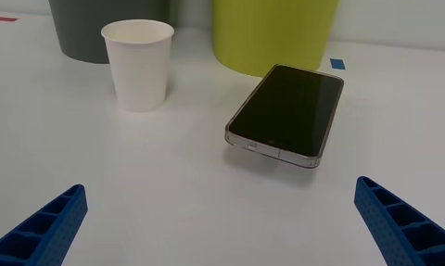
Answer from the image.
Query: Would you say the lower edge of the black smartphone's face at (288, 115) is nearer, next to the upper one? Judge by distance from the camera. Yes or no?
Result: yes
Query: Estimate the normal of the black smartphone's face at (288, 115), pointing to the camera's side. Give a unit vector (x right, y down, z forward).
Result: [0.07, -0.81, -0.58]
